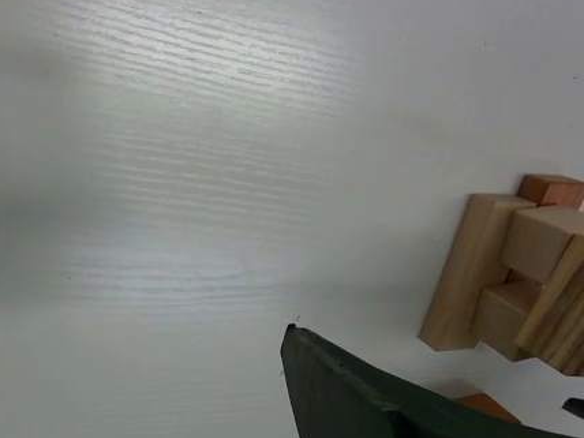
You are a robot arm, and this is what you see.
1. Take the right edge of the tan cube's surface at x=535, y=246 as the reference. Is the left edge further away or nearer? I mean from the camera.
Further away
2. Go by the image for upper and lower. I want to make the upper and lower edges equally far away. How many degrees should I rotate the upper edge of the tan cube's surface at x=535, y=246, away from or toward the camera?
Turn it away from the camera by 7°
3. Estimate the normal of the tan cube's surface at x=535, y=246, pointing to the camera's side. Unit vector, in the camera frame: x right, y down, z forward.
(-0.86, 0.08, -0.51)
